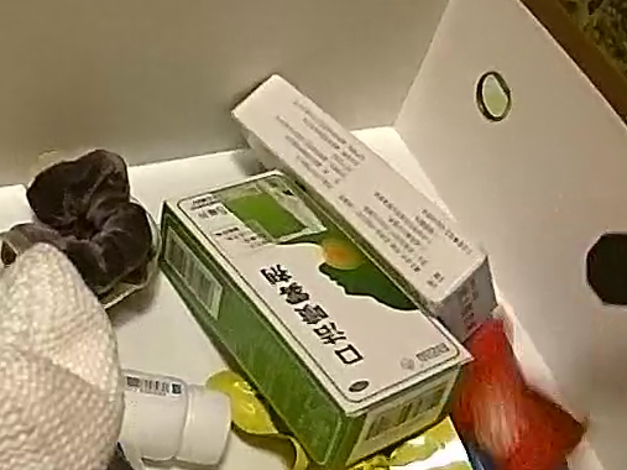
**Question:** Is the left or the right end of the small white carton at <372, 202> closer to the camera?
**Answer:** right

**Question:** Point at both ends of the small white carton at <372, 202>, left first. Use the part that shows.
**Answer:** <248, 93> and <491, 315>

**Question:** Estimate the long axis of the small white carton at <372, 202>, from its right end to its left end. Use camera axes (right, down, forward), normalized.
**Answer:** [-0.60, -0.58, 0.56]

